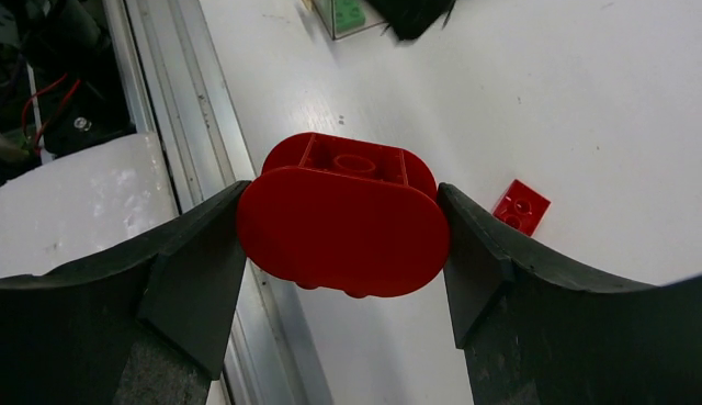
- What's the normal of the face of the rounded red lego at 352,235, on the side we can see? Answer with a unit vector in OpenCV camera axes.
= [-0.09, 0.39, -0.92]
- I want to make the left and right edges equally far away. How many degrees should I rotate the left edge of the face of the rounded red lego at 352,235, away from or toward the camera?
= Turn it toward the camera by 5 deg
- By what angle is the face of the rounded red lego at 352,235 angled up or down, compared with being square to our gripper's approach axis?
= Up by 36 deg
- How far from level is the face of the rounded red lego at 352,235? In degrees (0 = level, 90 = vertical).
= 37 deg
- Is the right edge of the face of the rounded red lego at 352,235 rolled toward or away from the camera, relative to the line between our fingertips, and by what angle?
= Toward the camera by 3 deg
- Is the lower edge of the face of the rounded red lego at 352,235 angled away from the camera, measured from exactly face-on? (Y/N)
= Y
